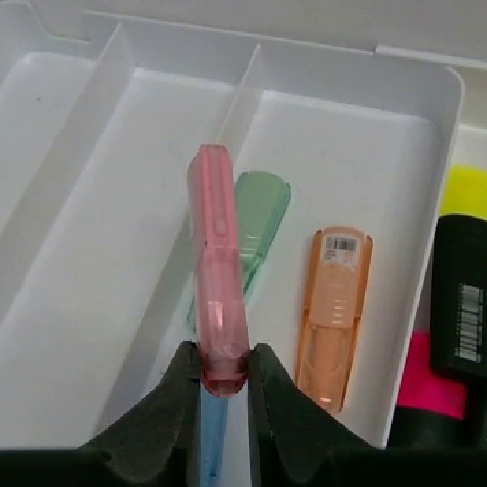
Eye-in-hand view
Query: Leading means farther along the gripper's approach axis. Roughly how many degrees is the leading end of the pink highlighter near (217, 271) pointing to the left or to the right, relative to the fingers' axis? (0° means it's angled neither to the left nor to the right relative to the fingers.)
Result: To the left by 6°.
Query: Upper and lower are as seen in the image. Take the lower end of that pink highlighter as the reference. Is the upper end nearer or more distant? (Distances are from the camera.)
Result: More distant.
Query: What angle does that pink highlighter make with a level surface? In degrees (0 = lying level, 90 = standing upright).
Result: 2°.
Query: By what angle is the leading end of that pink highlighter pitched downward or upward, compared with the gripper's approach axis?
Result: Upward by 13°.
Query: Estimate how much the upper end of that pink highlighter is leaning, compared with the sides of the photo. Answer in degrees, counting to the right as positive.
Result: -6
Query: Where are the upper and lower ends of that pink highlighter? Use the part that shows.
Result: (205, 145) and (230, 396)
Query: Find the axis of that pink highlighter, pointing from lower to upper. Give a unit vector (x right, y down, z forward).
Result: (-0.11, -0.85, 0.52)
